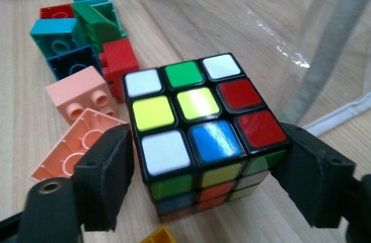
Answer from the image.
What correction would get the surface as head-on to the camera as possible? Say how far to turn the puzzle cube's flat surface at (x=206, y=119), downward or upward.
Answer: Turn it 36° down
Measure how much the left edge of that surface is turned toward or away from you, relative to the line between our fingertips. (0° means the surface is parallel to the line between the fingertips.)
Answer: 2° toward
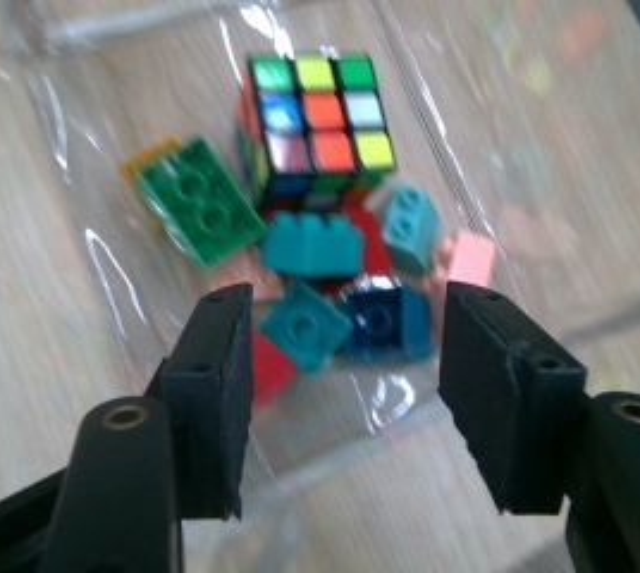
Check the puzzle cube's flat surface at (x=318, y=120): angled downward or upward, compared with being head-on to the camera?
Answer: Up
